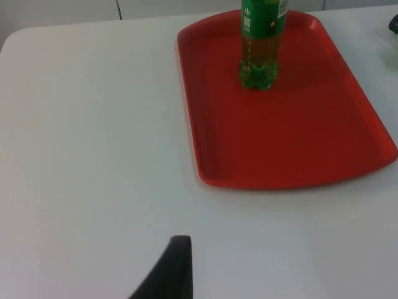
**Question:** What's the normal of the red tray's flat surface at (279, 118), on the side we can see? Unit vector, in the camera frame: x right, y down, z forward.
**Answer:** [-0.04, -0.65, -0.76]

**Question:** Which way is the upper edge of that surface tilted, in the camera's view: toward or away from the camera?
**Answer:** away from the camera

